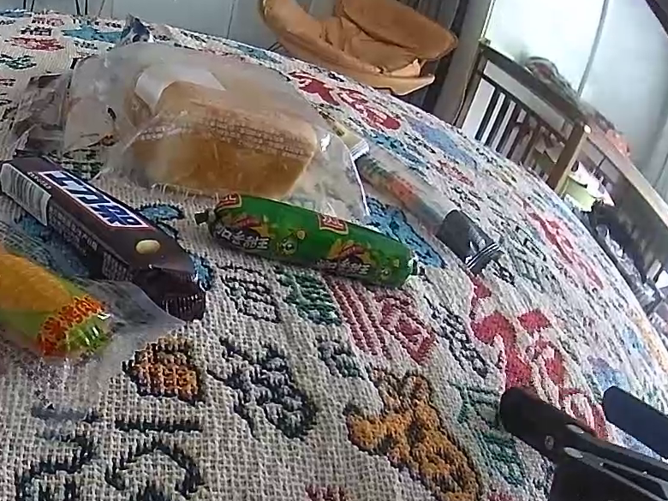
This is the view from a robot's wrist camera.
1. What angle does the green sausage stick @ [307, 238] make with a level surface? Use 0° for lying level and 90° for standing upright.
2°
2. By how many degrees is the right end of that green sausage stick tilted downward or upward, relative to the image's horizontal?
downward by 14°
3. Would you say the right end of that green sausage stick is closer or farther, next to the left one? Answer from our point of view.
farther
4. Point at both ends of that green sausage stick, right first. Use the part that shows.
[416, 271] and [194, 215]
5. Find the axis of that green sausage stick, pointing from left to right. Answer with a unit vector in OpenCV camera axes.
x=0.87, y=0.18, z=0.45
